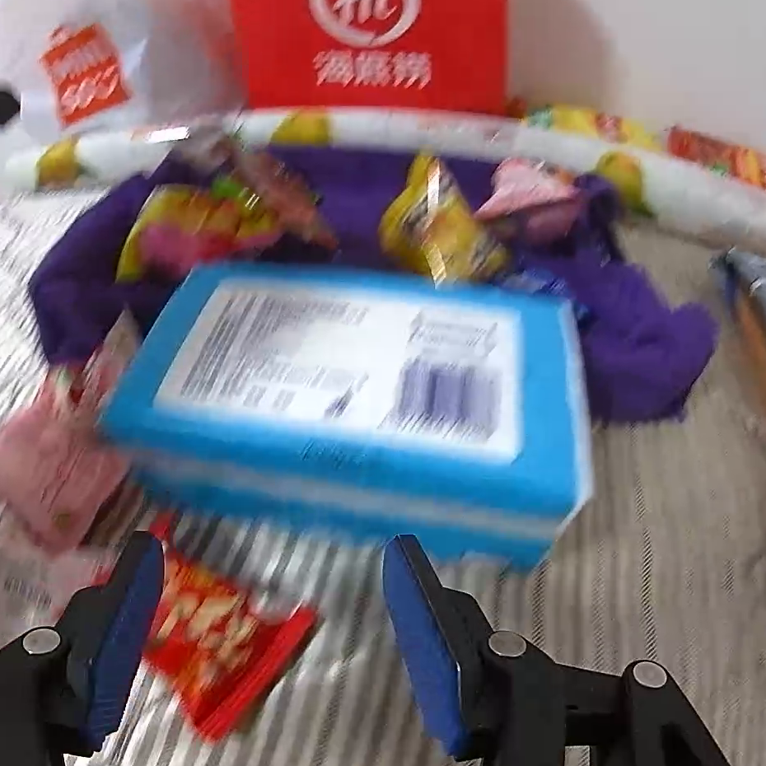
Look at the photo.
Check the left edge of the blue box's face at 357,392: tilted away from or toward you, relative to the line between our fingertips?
Away from me
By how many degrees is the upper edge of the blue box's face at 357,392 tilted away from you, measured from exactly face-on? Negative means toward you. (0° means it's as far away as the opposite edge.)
39
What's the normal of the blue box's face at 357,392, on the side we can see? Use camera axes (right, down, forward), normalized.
[0.02, -0.65, -0.76]
